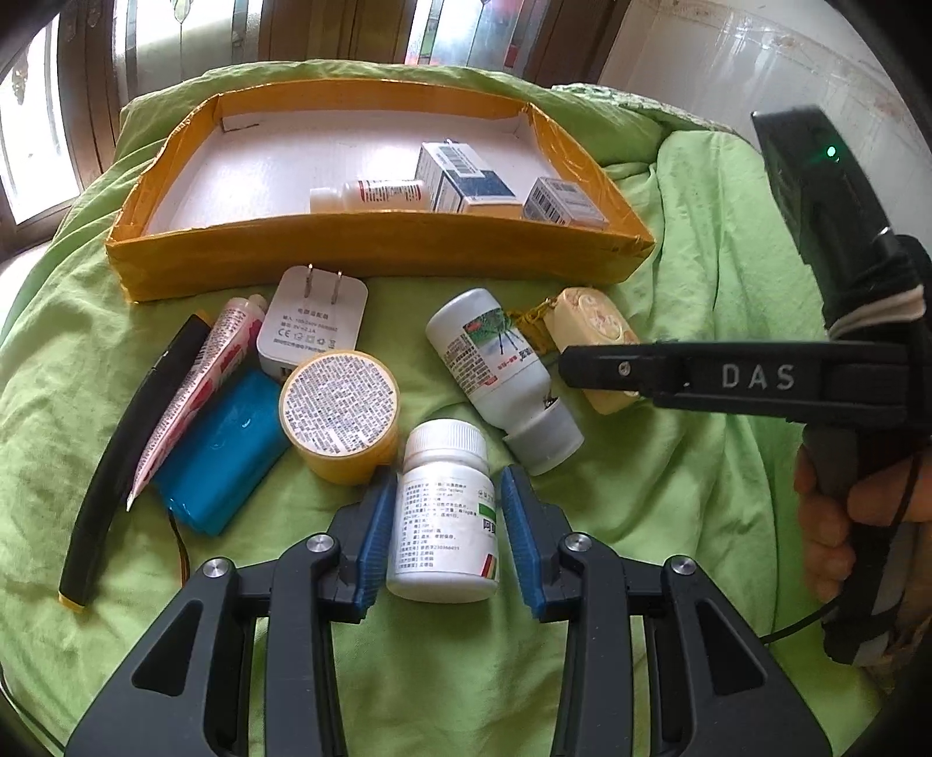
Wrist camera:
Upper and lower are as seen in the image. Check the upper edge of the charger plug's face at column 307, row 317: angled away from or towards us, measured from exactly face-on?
Away from us
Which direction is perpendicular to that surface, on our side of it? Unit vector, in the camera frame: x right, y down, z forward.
x=0.42, y=-0.41, z=-0.81
